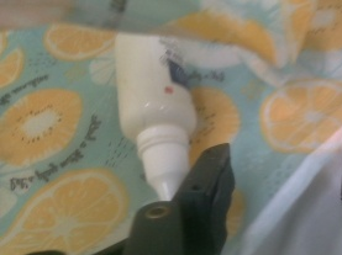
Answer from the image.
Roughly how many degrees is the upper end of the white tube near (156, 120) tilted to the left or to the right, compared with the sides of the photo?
Left by 13 degrees
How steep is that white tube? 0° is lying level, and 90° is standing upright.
10 degrees
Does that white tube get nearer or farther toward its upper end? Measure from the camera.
Farther
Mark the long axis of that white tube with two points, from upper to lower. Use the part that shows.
(136, 33) and (175, 198)
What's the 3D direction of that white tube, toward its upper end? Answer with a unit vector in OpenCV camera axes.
x=-0.21, y=-0.90, z=0.37
